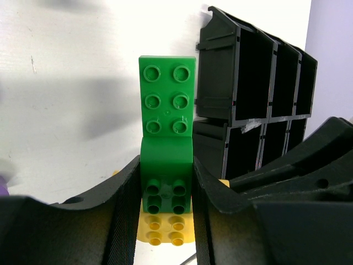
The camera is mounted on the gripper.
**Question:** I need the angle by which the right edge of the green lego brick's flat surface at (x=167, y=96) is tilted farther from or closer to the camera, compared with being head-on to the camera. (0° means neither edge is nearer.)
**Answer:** farther by 1°

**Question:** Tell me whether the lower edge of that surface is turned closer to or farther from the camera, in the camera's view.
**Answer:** farther

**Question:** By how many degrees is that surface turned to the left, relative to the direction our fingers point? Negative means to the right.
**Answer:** -4

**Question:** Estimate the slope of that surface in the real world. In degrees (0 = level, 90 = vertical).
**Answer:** 40°

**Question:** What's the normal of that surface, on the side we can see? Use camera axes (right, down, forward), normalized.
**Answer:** x=0.06, y=0.42, z=-0.91

